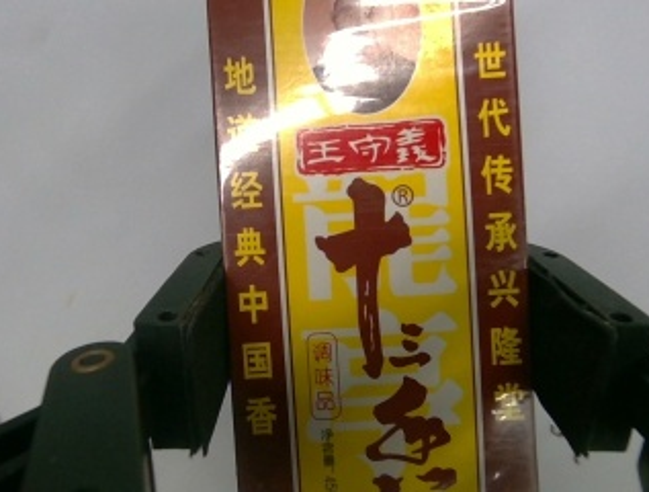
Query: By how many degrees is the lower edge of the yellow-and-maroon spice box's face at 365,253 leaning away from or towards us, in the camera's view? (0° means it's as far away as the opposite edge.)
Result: 0 deg
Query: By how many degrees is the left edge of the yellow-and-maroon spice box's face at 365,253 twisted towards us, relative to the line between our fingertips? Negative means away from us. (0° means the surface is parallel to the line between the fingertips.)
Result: -2
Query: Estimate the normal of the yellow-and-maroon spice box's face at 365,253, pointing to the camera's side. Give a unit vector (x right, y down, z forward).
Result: (-0.04, -0.01, -1.00)
